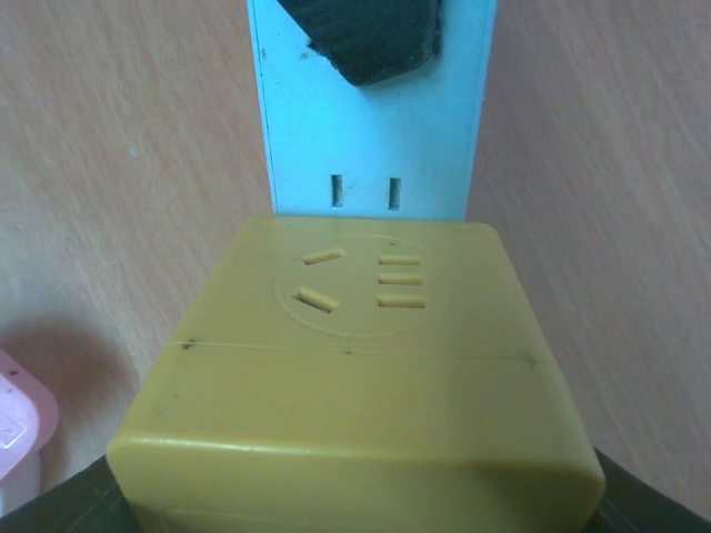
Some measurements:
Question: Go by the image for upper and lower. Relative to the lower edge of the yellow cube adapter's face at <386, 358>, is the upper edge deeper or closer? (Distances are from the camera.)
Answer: deeper

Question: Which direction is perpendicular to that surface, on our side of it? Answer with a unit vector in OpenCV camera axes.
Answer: (0.02, -0.85, -0.53)

